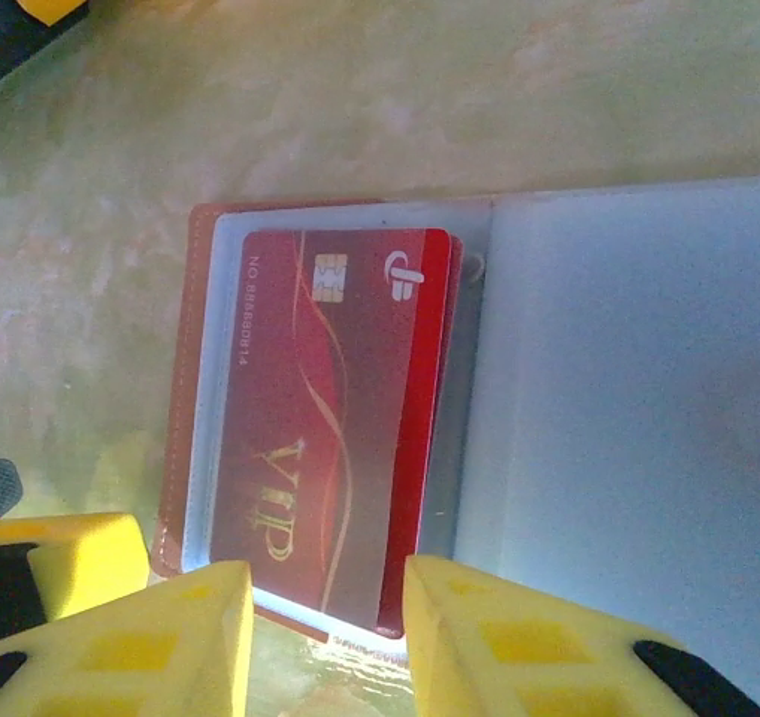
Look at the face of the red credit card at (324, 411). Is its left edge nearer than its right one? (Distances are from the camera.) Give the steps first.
Normal (right, down, forward): (-0.45, -0.05, -0.89)
Result: no
